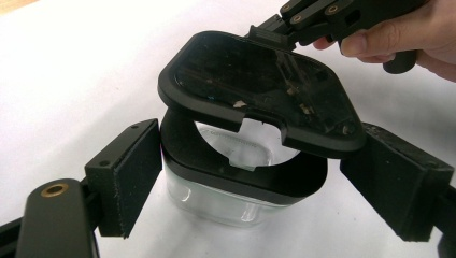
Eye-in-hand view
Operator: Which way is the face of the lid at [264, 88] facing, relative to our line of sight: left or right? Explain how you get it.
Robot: Normal (right, down, forward): x=0.15, y=-0.63, z=-0.76
Result: right
